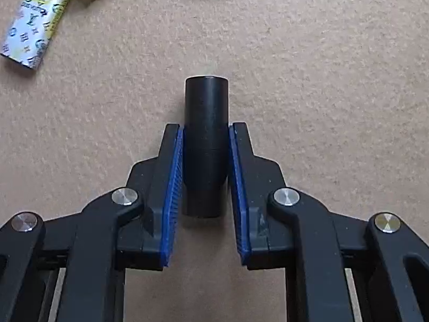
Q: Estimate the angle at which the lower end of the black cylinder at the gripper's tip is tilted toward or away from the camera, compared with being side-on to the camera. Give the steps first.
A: Ends: lower (204,217); upper (207,75)
Axis, upper to lower (right, down, forward): x=-0.01, y=0.99, z=0.11
Result: away by 4°
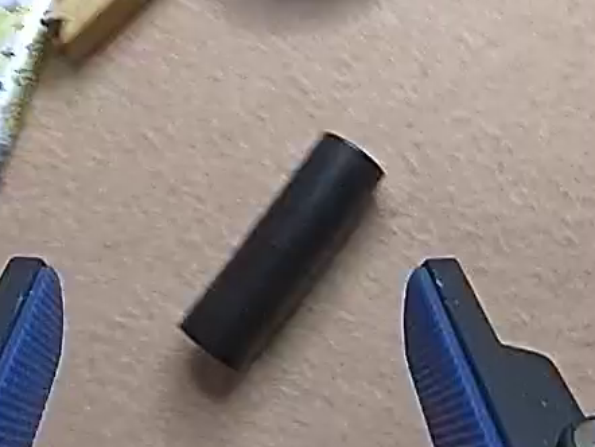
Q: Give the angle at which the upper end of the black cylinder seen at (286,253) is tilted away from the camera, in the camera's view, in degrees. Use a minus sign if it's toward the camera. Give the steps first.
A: Ends: upper (359,148); lower (212,356)
Axis, lower to upper (right, down, forward): x=0.57, y=-0.82, z=0.09
Result: 3
